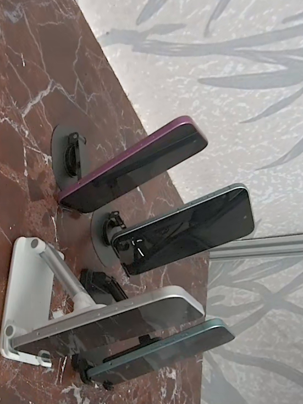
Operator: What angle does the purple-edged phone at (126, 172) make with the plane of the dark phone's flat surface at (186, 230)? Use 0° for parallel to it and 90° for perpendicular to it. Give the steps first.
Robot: Ends: left (62, 209); right (201, 128)
Axis, right to left (right, down, forward): (-0.88, 0.43, 0.22)
Other normal: (0.23, 0.57, -0.79)
Result: 7°.
